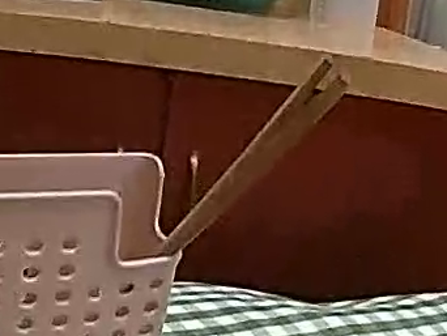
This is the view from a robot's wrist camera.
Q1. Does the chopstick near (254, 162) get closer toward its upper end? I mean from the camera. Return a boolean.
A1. true

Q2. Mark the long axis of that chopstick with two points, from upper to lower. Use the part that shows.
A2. (341, 69) and (164, 253)

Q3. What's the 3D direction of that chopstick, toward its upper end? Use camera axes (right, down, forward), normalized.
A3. x=0.69, y=-0.70, z=-0.19

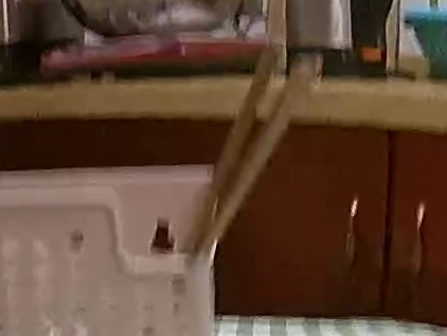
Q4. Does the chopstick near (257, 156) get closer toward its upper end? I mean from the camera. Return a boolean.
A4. true

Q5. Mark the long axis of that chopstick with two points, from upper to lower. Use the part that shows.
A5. (313, 57) and (201, 256)

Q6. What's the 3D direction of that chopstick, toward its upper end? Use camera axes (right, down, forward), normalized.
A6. x=0.41, y=-0.77, z=-0.49

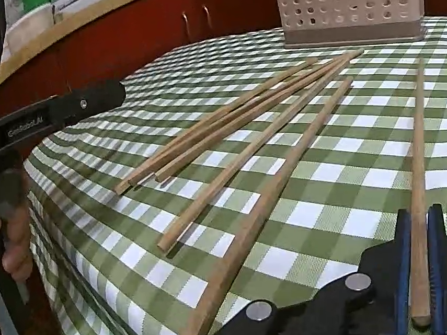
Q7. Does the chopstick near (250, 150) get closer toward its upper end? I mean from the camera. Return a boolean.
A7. false

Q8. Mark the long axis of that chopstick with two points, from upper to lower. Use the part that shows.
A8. (351, 59) and (161, 249)

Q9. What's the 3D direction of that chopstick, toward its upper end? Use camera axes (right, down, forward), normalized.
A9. x=0.64, y=-0.60, z=0.49

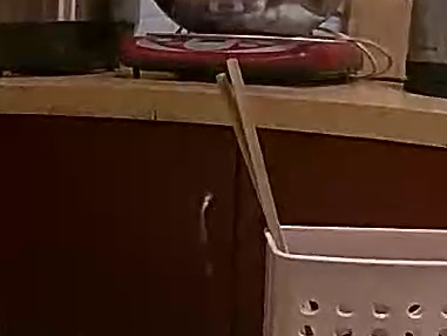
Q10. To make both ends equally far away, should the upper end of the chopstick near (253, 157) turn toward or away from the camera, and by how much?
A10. turn it toward the camera by 8°

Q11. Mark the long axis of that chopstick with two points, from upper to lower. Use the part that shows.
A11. (225, 59) and (281, 255)

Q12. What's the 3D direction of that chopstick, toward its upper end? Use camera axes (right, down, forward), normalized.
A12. x=-0.28, y=-0.95, z=0.13

